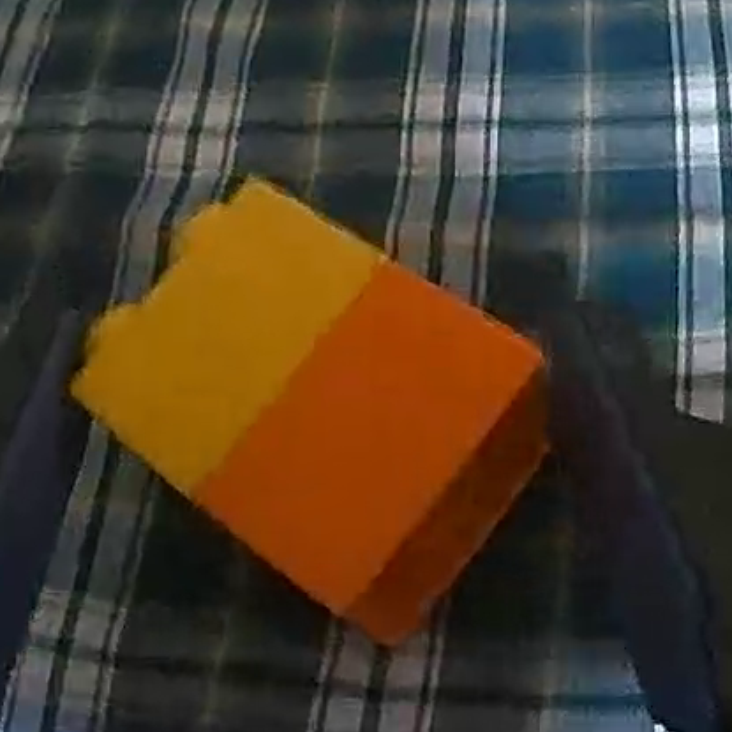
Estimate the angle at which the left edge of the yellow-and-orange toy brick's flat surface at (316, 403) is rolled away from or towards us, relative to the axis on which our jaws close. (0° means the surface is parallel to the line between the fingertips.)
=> away from us by 10 degrees
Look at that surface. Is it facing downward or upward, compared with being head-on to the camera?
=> upward
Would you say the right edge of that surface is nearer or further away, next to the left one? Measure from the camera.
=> nearer
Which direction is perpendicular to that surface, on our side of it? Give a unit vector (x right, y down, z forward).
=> [-0.13, -0.31, -0.94]
